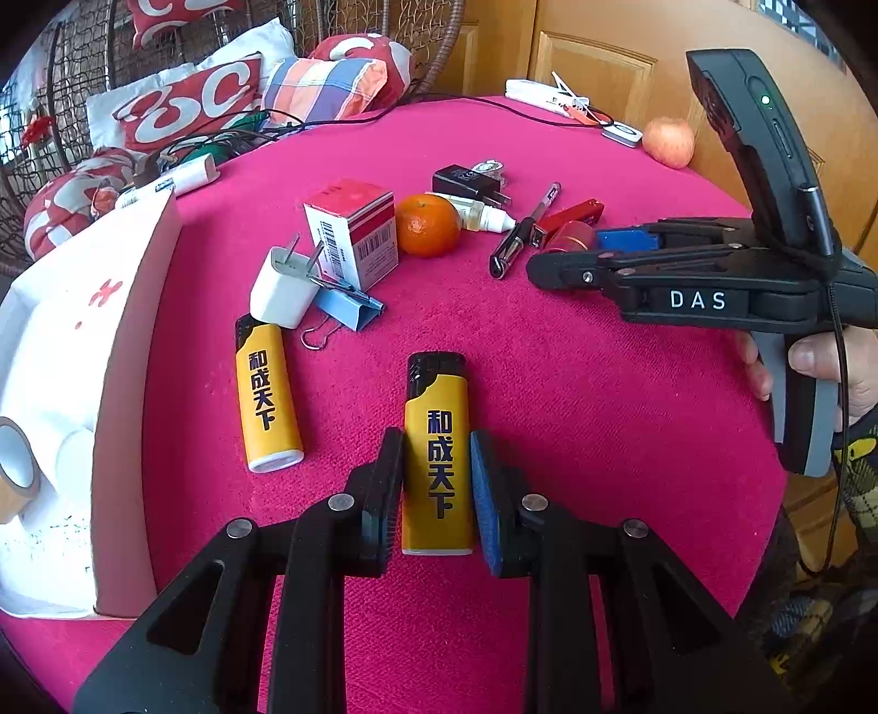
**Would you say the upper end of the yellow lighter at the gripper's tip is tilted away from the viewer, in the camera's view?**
yep

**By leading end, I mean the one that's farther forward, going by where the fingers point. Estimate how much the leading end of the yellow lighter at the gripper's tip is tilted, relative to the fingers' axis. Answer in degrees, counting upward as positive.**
43

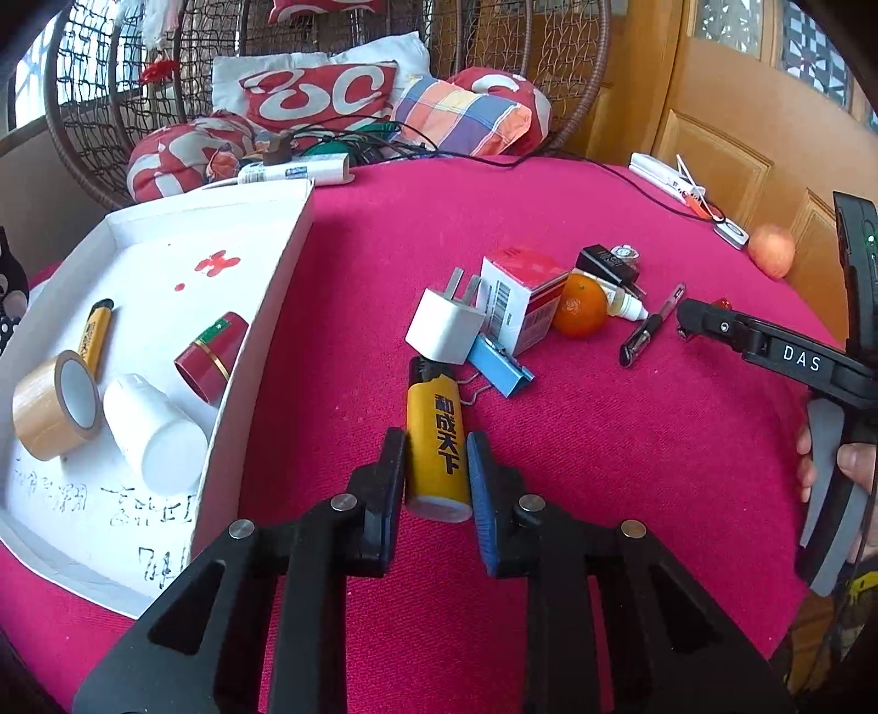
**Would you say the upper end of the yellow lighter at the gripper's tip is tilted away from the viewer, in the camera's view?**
yep

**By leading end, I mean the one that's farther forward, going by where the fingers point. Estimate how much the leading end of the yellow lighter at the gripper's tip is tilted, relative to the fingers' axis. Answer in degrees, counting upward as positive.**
24

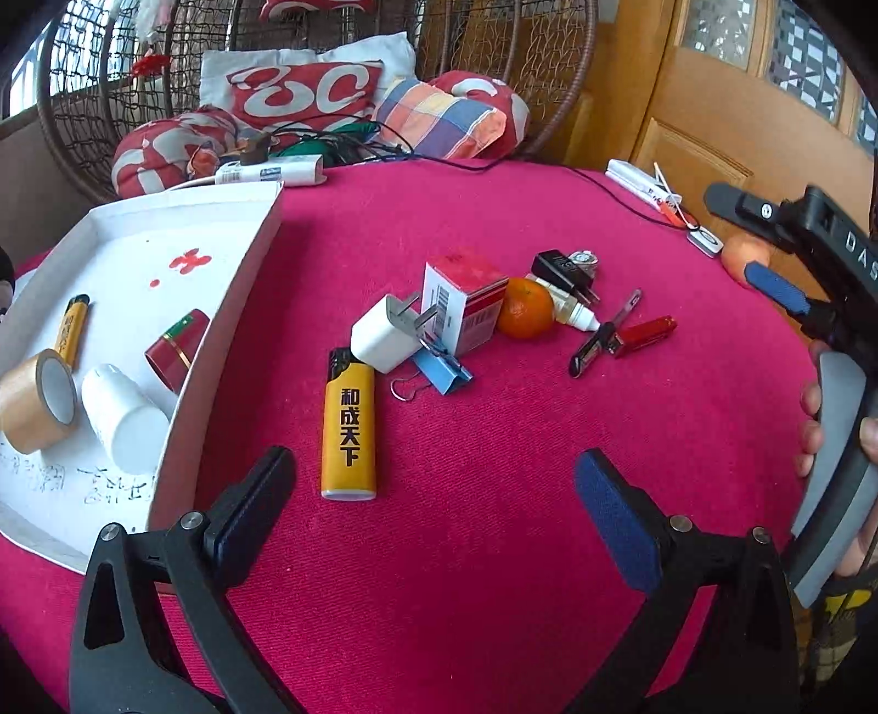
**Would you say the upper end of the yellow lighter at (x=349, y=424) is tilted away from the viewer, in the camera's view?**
yep

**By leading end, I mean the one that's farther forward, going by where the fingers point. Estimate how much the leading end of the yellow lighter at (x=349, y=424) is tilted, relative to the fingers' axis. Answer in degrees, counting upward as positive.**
37

